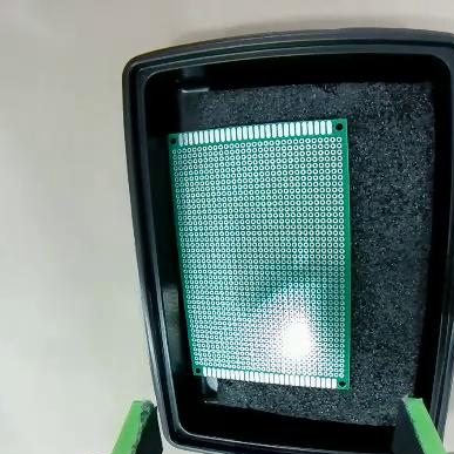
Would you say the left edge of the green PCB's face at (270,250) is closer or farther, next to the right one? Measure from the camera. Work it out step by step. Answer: Normal (right, down, forward): x=-0.31, y=0.16, z=-0.94
Result: farther
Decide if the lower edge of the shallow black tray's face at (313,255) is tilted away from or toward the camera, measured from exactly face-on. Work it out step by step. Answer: Normal (right, down, forward): x=-0.32, y=0.15, z=-0.94
Result: away from the camera
